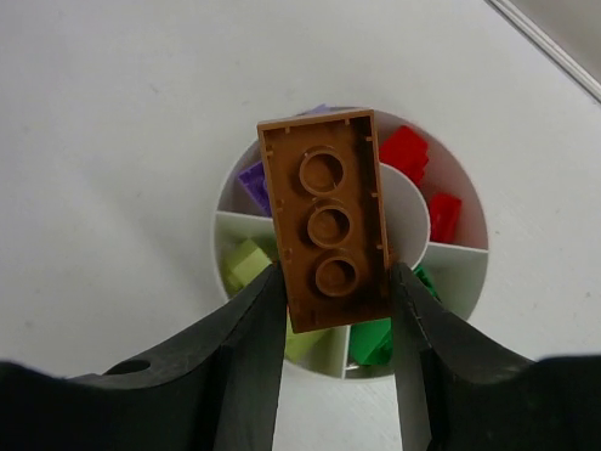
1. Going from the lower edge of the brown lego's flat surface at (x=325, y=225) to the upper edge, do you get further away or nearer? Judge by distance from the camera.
Nearer
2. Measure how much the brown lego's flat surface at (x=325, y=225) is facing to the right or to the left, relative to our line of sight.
To the right by 4 degrees
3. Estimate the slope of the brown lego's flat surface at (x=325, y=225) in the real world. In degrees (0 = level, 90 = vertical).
29 degrees
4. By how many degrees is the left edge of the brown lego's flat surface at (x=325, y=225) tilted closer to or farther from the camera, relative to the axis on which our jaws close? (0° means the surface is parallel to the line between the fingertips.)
Closer to the camera by 8 degrees
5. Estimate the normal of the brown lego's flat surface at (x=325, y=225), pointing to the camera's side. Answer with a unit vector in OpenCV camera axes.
x=0.02, y=0.25, z=-0.97
